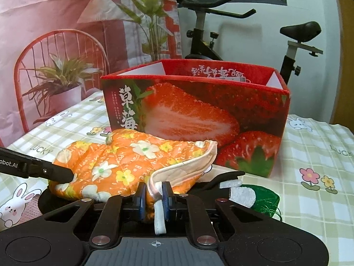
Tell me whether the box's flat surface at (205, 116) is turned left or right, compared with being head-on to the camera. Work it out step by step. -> Normal (right, down, forward): x=-0.45, y=0.45, z=-0.77
Result: Left
